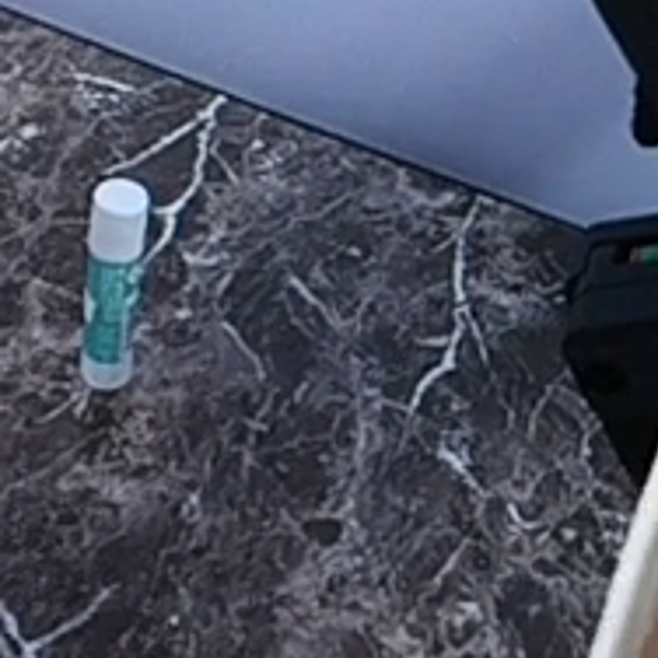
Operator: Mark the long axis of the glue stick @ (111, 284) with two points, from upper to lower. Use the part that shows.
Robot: (124, 179) and (102, 390)
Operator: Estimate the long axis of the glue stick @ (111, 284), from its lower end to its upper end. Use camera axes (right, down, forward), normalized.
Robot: (0.19, -0.79, -0.59)
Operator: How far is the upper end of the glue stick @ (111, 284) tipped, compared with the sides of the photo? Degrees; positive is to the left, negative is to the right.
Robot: -6
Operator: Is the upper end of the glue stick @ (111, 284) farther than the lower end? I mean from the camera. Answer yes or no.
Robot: No.
